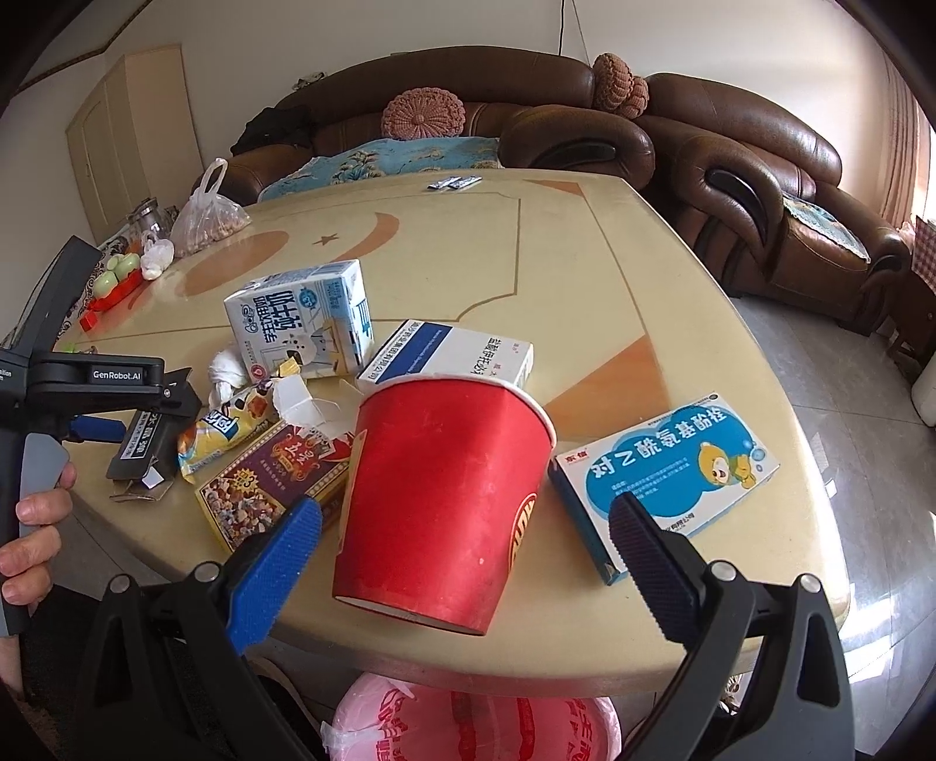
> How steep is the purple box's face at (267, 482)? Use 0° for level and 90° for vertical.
1°.
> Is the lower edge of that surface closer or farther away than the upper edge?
Closer.
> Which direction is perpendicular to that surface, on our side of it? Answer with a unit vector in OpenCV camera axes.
(-0.05, -0.72, -0.69)
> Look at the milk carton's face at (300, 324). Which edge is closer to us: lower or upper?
Upper.
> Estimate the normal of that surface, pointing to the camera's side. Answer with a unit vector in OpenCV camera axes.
(0.06, 0.52, -0.85)
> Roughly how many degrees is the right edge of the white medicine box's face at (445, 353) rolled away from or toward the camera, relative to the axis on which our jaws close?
4° toward.
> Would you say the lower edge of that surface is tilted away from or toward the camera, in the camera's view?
Toward.
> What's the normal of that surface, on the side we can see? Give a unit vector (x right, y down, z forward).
(-0.05, -0.71, -0.70)
